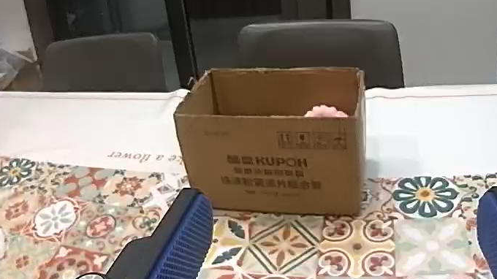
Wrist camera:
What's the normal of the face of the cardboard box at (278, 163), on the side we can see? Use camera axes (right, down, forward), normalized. (-0.28, 0.54, -0.80)
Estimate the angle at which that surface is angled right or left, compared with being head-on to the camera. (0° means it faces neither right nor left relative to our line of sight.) Left by 16 deg.
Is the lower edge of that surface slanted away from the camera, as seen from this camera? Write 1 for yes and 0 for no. 1
